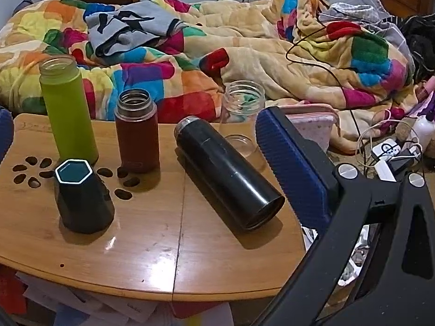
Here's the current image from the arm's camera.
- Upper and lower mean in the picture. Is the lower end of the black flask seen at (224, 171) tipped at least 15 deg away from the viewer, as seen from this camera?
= no
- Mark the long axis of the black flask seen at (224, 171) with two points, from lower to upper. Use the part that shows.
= (268, 220) and (181, 120)
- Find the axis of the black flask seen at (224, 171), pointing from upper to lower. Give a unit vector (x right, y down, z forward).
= x=0.54, y=0.63, z=-0.55
